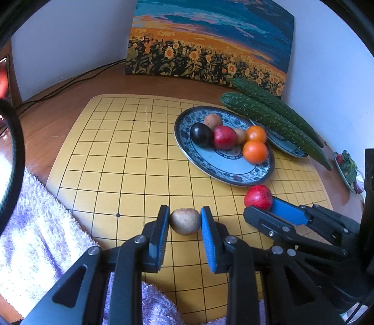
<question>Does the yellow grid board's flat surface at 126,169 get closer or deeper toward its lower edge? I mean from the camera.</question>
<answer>Closer.</answer>
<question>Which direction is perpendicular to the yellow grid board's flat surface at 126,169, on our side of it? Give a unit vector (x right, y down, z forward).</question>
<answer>[0.23, -0.61, -0.76]</answer>
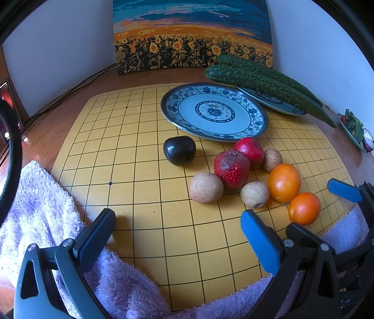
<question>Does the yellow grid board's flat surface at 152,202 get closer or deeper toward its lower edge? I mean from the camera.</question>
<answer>Closer.</answer>
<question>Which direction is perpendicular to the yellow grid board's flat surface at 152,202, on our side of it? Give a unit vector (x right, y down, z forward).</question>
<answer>[0.04, -0.63, -0.77]</answer>
